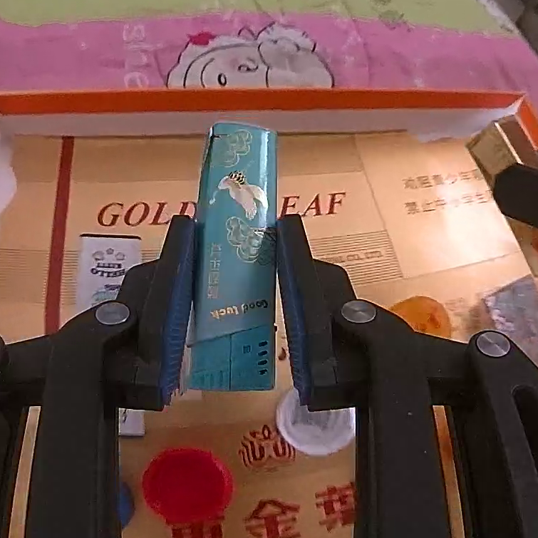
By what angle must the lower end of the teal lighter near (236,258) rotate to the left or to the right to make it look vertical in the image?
turn it 3 deg right
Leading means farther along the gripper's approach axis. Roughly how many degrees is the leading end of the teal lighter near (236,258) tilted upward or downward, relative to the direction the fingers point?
40 deg up
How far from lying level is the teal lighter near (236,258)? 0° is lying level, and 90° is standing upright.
7 deg
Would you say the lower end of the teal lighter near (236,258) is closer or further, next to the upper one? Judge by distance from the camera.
closer
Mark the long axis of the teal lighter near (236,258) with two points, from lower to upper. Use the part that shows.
(228,391) and (243,123)
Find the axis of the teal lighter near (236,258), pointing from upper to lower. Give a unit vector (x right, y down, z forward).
(-0.02, 0.97, -0.26)
